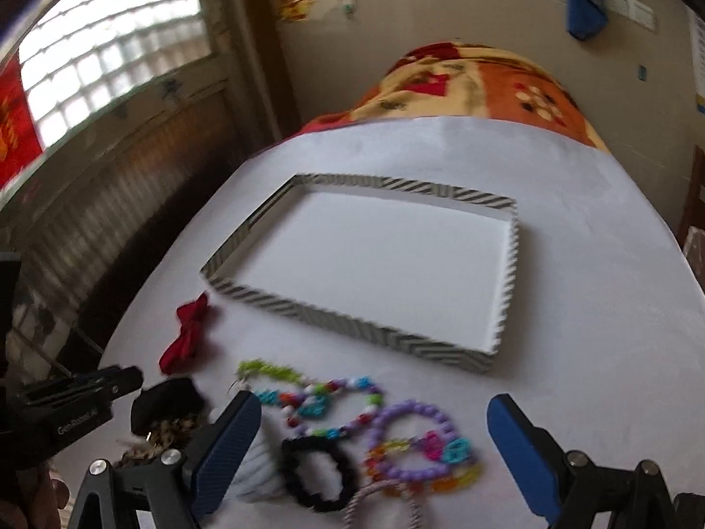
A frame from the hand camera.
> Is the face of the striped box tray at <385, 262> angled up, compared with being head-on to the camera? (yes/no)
Yes
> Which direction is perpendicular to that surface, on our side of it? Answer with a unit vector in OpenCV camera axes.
[-0.17, -0.70, -0.69]
